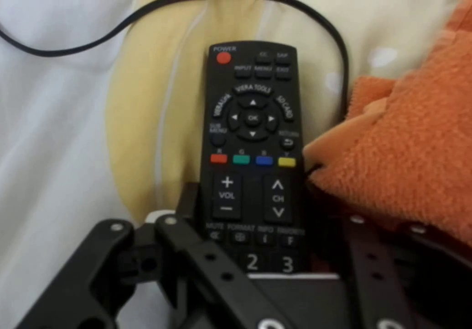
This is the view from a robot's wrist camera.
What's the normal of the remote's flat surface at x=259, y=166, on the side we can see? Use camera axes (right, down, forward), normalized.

x=0.04, y=-0.39, z=-0.92

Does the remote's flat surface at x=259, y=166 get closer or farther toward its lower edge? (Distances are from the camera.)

closer

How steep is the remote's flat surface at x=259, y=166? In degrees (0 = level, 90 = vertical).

7 degrees

